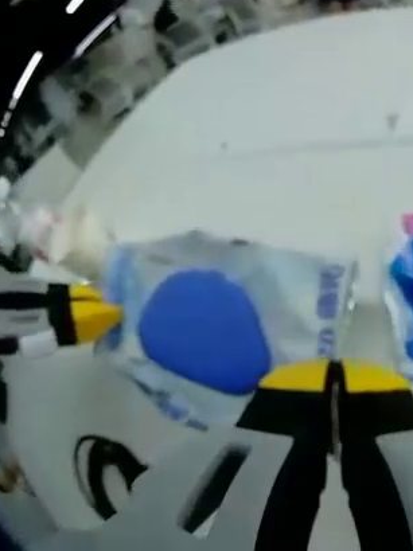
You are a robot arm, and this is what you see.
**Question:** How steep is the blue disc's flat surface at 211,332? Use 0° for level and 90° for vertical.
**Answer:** 12°.

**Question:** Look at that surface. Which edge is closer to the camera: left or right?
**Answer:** Right.

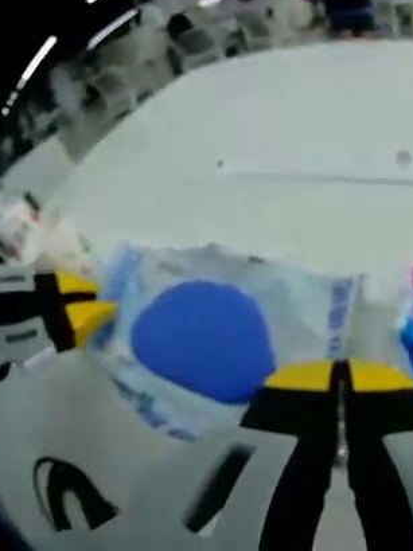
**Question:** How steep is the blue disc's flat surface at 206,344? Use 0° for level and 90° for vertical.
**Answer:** 5°.

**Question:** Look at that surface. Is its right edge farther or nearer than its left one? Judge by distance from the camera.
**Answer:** Nearer.

